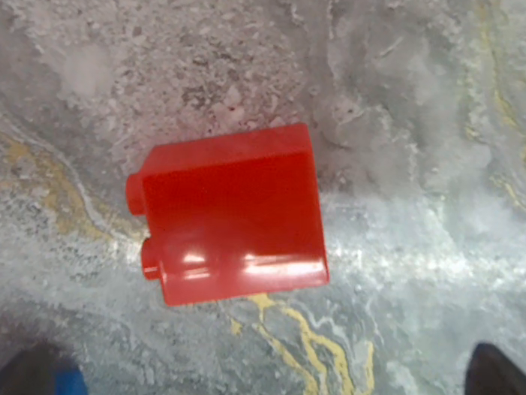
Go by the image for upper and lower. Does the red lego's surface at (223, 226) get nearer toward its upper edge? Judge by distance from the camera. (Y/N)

Y

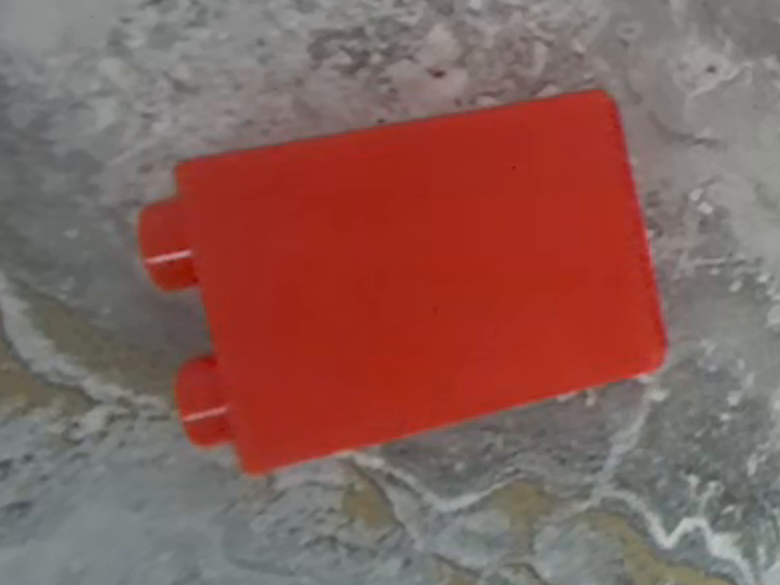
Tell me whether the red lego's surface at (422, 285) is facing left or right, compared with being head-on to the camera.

Left

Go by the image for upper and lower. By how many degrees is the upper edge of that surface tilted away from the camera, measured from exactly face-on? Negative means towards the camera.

-3

